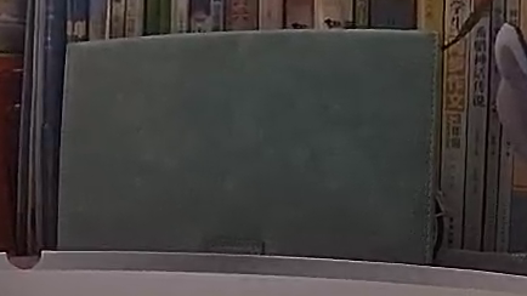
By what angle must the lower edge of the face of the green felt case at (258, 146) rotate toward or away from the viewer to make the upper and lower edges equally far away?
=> Turn it 10° away from the viewer
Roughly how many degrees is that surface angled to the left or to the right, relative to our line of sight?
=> 13° to the left
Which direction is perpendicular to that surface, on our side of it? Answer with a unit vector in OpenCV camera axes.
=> [-0.22, -0.16, -0.96]
